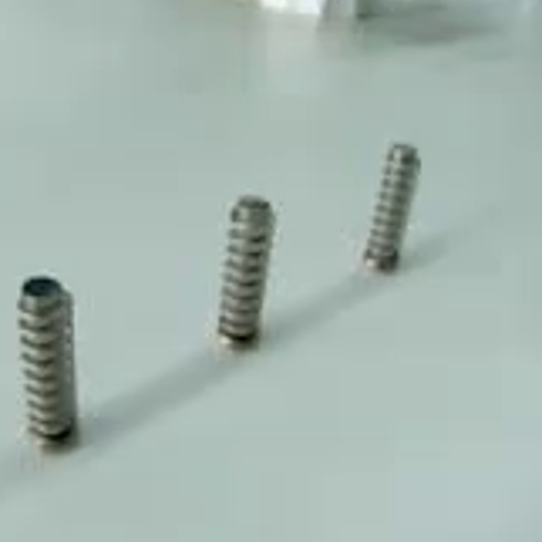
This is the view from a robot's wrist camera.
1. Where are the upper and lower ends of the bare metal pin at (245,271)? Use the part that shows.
(254,196) and (236,346)
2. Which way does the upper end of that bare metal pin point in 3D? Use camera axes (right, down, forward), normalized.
[0.12, -0.83, -0.55]
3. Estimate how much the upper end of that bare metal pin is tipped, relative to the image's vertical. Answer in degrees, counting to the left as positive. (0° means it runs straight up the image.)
-7
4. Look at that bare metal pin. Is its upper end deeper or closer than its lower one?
Closer
